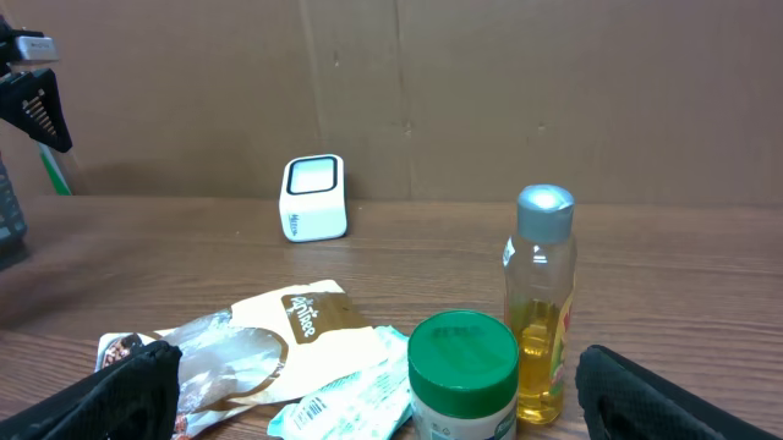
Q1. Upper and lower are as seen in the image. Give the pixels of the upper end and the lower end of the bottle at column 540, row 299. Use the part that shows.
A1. column 541, row 185 and column 539, row 424

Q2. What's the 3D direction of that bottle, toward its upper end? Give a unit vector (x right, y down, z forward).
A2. x=-0.11, y=-0.94, z=-0.31

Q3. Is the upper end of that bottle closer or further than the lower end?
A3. Closer.

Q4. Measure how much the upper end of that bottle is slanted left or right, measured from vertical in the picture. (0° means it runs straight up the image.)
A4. 0 deg.

